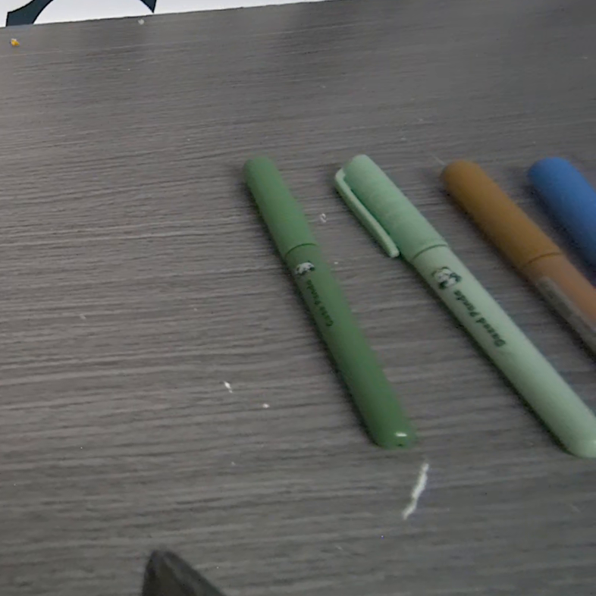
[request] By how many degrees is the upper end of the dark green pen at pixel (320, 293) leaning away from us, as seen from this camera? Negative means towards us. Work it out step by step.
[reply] Ends: upper (252, 158); lower (399, 448)
Axis, lower to upper (right, down, forward): x=-0.30, y=-0.78, z=0.55
Result: 35
